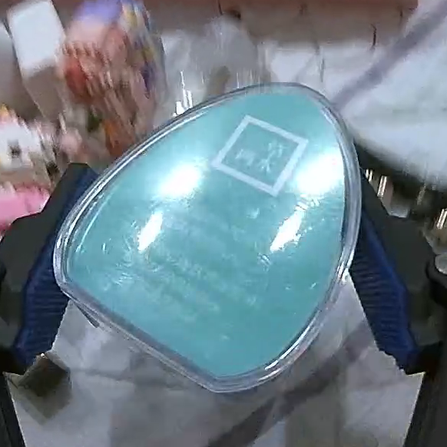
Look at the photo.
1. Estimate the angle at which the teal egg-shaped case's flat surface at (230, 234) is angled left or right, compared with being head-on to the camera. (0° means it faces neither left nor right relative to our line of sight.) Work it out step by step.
Normal (right, down, forward): x=-0.10, y=-0.40, z=-0.91
Result: 5 deg left
